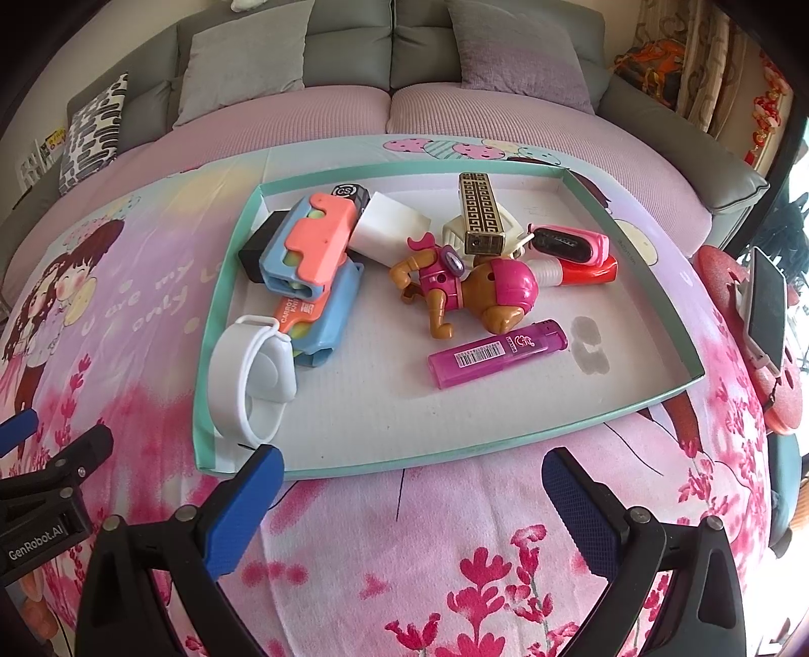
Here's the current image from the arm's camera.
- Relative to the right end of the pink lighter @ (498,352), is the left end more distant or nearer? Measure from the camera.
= nearer
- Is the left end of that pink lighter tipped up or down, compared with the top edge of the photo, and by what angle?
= down by 20°
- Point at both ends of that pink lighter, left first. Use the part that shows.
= (431,376) and (563,328)
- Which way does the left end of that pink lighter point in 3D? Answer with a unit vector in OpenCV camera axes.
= (-0.94, 0.29, -0.16)
